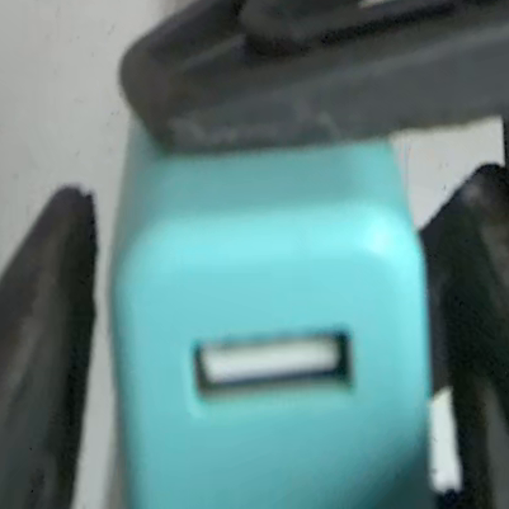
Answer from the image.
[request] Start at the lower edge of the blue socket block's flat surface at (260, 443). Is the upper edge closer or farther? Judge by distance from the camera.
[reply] Closer
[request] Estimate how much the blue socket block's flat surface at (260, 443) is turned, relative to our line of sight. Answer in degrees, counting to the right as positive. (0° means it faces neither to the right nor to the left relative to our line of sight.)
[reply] 2
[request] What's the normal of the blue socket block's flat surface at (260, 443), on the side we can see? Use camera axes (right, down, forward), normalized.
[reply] [0.01, 0.57, -0.82]
